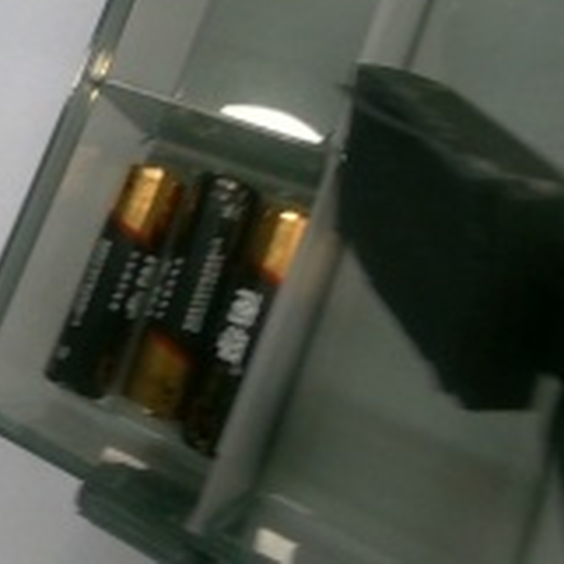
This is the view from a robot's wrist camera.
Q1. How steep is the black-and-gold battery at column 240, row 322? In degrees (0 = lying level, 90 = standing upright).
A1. 2°

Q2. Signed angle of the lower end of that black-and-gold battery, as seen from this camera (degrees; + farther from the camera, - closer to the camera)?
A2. 0

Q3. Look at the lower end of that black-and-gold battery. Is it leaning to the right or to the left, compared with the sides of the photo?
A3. left

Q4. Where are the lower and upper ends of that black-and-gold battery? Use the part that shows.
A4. column 189, row 445 and column 288, row 203

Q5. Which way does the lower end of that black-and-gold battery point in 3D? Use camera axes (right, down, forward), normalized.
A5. (-0.38, 0.92, -0.07)

